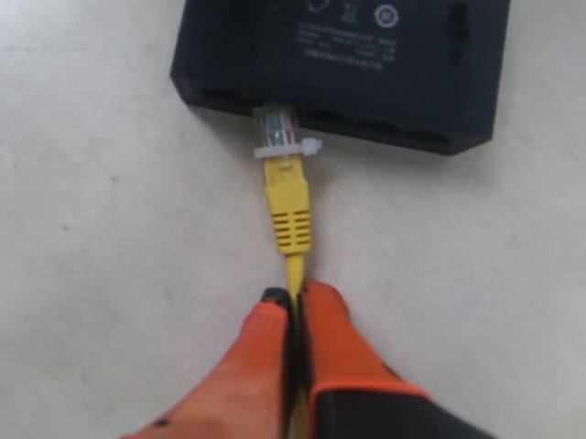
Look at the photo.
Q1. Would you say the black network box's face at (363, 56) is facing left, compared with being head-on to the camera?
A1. no

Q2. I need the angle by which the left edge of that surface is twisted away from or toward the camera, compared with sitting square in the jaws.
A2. toward by 5 degrees

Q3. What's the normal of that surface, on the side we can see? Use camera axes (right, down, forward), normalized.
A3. x=0.12, y=-0.01, z=-0.99

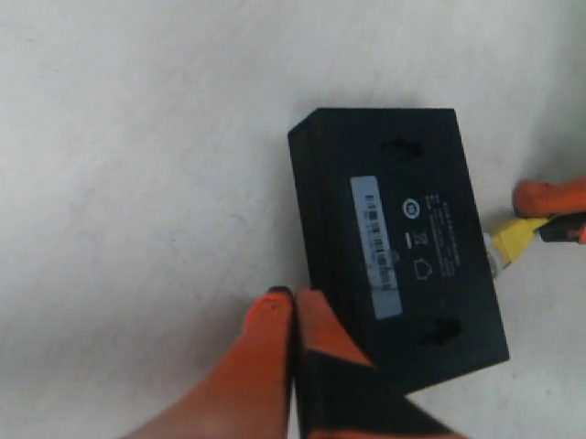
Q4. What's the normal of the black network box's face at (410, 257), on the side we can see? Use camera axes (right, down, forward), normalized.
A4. x=0.43, y=-0.15, z=-0.89

